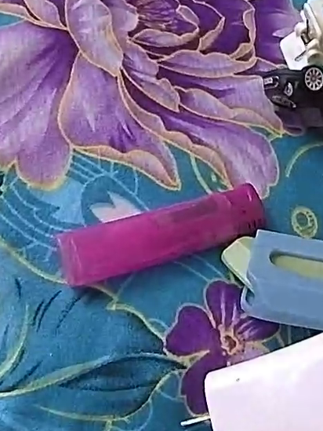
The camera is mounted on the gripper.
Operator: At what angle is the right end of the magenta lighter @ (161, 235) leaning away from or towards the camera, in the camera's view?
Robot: 20 degrees away
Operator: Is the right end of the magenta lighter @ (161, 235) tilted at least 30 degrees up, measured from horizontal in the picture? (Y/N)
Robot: N
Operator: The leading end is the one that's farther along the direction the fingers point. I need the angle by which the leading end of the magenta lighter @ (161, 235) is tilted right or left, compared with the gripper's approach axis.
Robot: 69 degrees right
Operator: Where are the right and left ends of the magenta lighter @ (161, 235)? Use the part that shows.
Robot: (260, 201) and (60, 265)
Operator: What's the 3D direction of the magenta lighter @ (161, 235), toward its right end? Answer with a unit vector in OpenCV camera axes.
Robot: (0.90, -0.28, 0.33)
